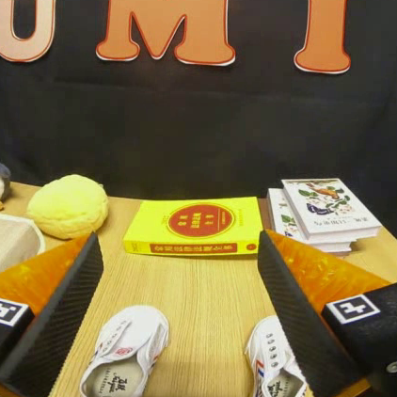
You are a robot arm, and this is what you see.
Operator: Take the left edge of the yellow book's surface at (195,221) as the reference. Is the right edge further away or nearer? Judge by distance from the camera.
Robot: Nearer.
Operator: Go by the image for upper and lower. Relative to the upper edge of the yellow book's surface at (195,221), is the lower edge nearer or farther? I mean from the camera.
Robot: Nearer.
